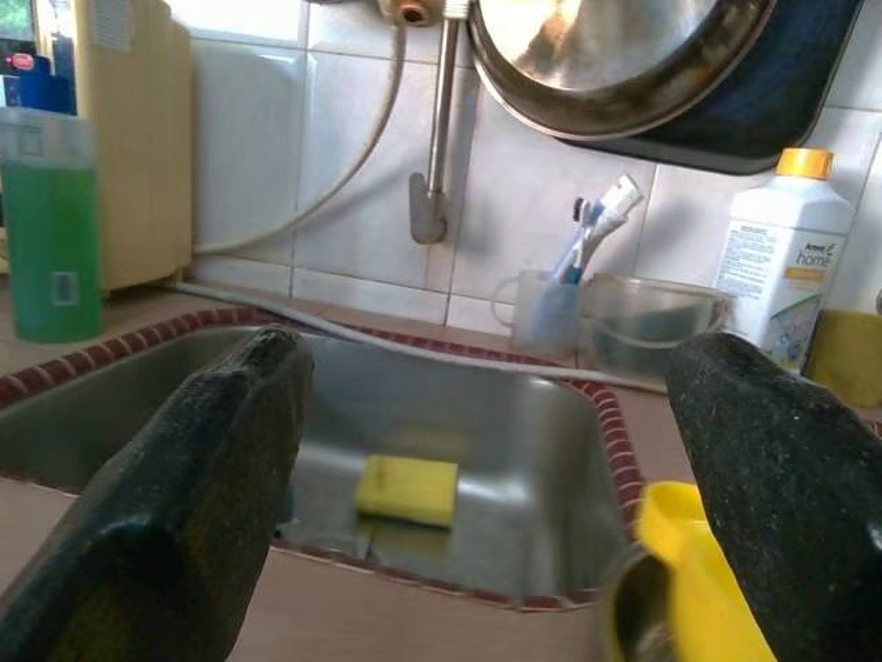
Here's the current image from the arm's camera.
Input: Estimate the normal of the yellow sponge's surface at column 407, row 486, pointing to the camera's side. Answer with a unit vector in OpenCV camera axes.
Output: x=0.03, y=-0.84, z=-0.55
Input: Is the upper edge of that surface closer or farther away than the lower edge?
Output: Farther away
